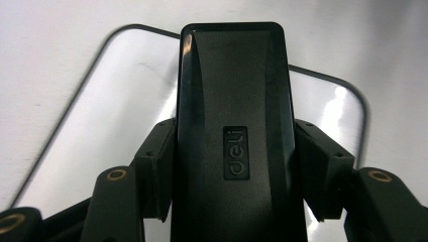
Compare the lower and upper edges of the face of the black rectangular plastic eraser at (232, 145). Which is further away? the upper edge
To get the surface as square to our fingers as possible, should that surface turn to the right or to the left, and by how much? turn it to the right by 1 deg
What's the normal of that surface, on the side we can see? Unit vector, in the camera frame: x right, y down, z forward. [-0.02, -0.25, -0.97]
